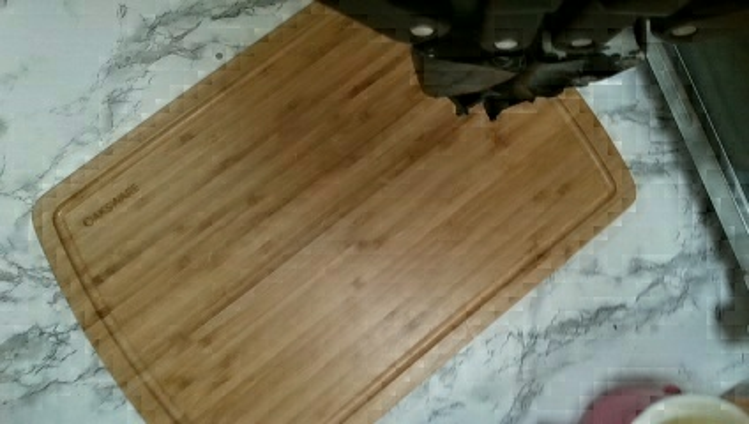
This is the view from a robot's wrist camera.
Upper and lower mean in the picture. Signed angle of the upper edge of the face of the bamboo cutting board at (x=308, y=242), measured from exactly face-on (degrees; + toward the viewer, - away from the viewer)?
-5
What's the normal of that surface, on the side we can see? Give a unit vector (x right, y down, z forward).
(0.01, -0.15, -0.99)
